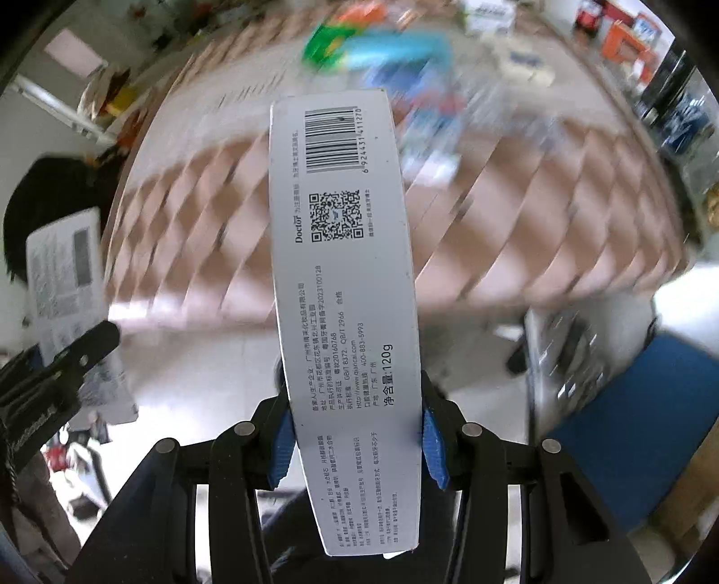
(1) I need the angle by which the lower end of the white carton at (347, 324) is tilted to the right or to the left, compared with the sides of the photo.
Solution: 5 degrees to the right.
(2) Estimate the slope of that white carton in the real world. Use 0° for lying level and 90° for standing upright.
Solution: 11 degrees.
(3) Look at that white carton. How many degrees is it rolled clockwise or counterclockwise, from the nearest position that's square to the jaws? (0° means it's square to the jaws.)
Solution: 5 degrees counterclockwise.
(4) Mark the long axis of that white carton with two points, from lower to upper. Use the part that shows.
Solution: (371, 555) and (329, 91)
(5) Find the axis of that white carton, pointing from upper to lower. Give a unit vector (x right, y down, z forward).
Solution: (0.09, 1.00, 0.03)
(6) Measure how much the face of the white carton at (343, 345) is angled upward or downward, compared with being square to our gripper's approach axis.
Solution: 11 degrees upward.
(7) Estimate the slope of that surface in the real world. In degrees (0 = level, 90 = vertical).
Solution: 15 degrees.
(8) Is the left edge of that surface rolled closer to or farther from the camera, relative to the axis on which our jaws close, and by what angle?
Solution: 2 degrees closer to the camera.
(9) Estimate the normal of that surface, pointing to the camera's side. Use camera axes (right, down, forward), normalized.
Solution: (0.05, 0.02, -1.00)
